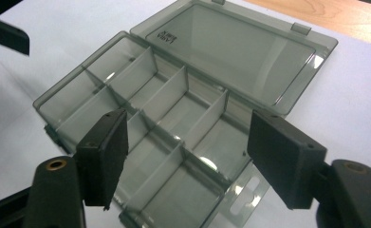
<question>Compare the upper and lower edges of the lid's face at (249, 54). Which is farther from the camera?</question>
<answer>upper</answer>
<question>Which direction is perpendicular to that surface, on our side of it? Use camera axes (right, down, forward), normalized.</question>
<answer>(-0.08, -0.47, -0.88)</answer>
